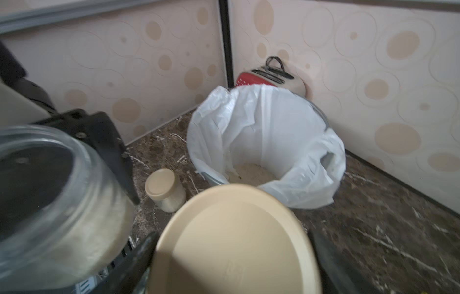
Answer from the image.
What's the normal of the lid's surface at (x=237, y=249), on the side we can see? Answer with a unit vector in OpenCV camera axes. (-0.11, -0.43, -0.90)
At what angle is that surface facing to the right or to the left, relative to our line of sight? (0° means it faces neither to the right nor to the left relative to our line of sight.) 4 deg left
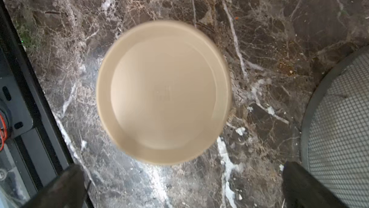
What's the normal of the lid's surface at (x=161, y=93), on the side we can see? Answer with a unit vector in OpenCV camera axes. (-0.03, 0.27, -0.96)
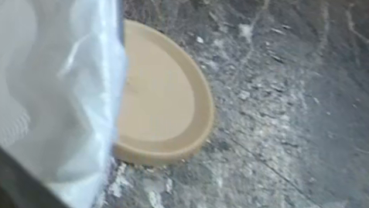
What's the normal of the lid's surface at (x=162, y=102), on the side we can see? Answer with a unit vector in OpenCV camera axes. (0.36, -0.24, -0.90)
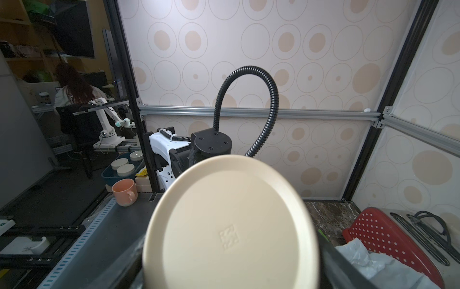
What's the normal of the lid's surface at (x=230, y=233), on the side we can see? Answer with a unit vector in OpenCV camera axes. (-0.07, -0.60, -0.79)
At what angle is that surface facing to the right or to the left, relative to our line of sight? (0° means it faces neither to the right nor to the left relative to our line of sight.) 4 deg left
